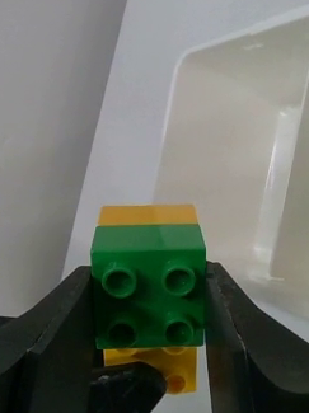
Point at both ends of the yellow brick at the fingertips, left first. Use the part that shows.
(98, 216) and (196, 216)
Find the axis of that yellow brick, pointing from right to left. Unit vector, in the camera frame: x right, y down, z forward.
x=-1.00, y=0.00, z=0.06
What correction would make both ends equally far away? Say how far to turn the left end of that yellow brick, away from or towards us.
turn it towards us by 5°
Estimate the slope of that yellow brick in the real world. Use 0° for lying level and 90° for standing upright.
56°
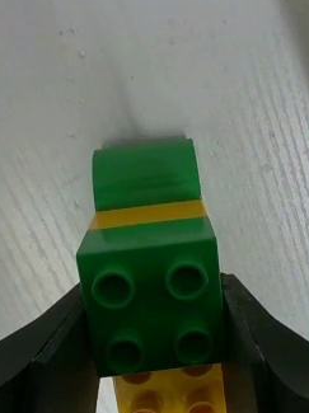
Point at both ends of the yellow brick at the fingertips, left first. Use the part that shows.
(88, 222) and (204, 207)
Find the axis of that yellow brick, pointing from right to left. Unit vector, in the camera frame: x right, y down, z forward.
x=-0.99, y=0.13, z=0.00
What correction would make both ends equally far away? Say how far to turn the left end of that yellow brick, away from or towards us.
turn it towards us by 1°
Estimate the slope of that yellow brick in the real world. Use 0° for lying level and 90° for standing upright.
3°
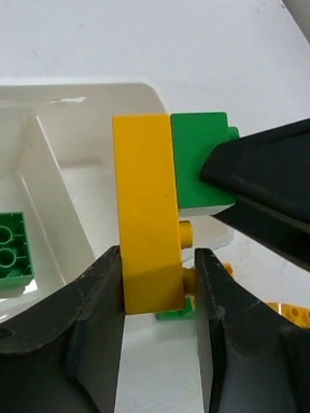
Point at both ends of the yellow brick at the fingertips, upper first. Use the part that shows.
(139, 115) and (155, 312)
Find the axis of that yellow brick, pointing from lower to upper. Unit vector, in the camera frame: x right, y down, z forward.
x=-0.08, y=-0.98, z=0.20
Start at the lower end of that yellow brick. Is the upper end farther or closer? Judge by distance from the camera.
farther
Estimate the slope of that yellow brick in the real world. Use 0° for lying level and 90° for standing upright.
17°
